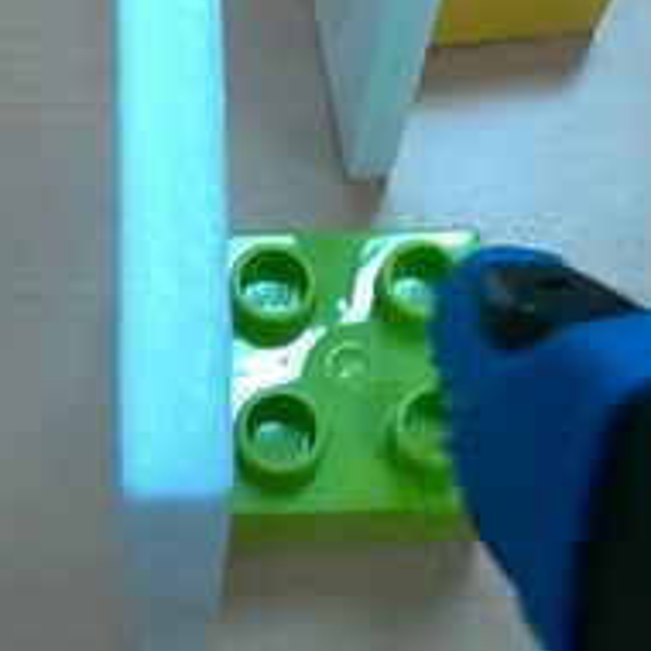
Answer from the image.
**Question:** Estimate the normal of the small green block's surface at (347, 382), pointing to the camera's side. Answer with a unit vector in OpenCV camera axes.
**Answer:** (0.06, -0.32, -0.94)

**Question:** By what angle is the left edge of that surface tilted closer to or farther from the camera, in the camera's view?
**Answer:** Closer to the camera by 5 deg.

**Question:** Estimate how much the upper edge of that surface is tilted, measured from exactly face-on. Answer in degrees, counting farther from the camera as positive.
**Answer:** 17

